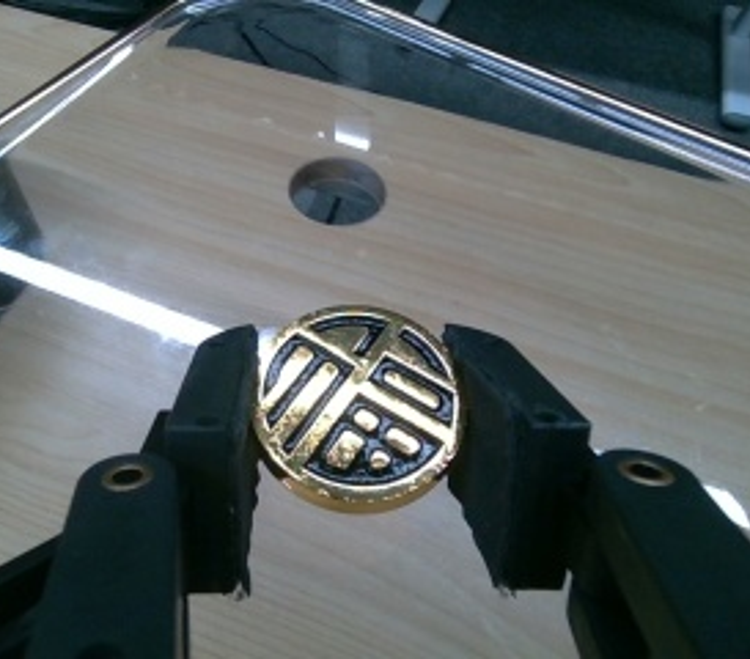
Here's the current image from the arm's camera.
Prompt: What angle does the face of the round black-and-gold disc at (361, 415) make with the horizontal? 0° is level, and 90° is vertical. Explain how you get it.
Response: Normal (right, down, forward): [0.03, -0.59, -0.81]
Up: [0.13, -0.56, -0.82]
Result: 6 degrees

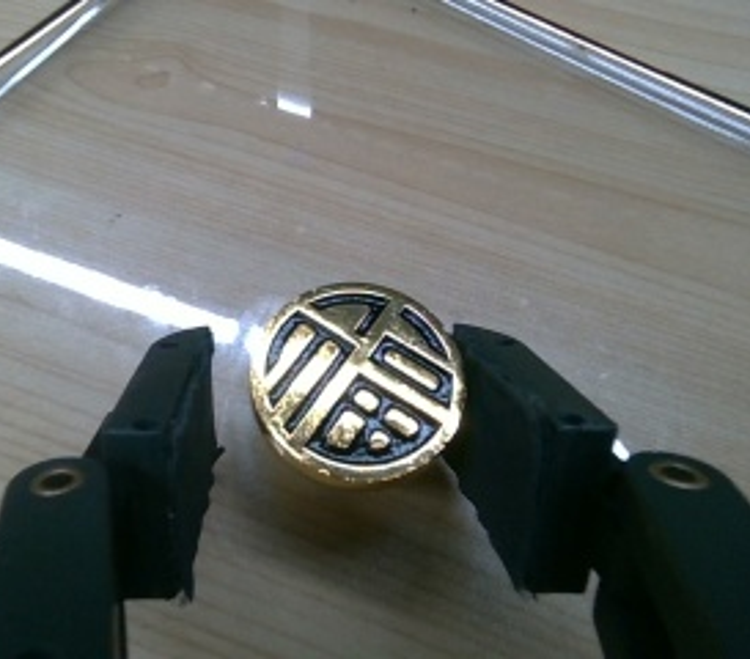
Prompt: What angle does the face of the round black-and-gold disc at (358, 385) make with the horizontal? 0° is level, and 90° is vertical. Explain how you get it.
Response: Normal (right, down, forward): [0.12, -0.41, -0.90]
Up: [0.14, -0.44, -0.89]
Result: 3 degrees

